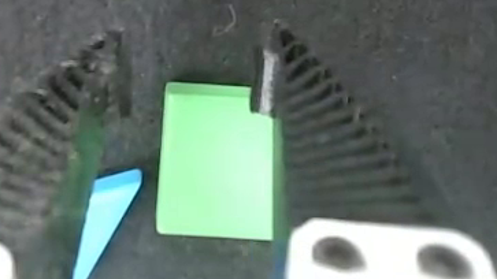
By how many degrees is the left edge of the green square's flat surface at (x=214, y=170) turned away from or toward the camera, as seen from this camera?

Toward by 6 deg.

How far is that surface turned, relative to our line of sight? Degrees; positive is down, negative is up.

27

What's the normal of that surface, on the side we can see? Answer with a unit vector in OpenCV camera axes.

(0.15, 0.40, -0.90)

